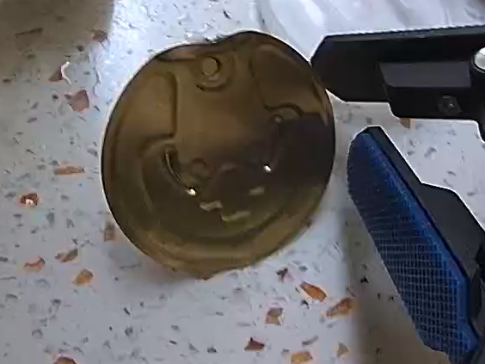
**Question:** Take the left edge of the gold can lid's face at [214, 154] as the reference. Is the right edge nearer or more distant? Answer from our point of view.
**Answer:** more distant

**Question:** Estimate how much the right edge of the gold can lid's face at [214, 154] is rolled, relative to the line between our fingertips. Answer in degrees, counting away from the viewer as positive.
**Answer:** 13

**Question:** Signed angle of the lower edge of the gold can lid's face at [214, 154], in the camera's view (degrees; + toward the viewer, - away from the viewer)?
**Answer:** -11

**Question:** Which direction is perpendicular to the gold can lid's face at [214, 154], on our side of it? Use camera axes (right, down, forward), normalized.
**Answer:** x=0.41, y=0.22, z=-0.89

